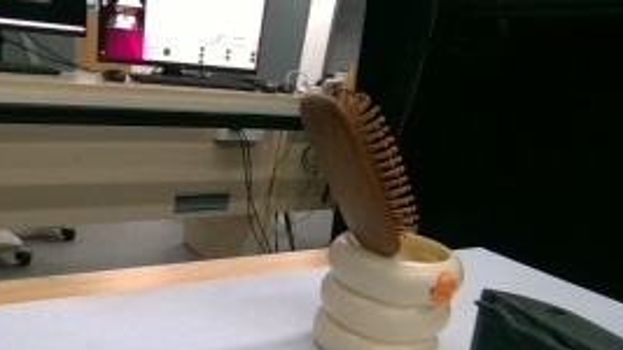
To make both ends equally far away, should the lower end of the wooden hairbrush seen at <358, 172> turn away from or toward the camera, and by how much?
turn it 19 deg toward the camera
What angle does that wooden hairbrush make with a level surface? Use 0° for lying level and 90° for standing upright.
55 deg
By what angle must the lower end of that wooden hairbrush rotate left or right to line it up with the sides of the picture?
turn it 23 deg left
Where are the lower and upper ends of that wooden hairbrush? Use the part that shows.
<393, 255> and <322, 87>
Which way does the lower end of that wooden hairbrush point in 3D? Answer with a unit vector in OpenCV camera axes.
(0.41, 0.87, 0.28)
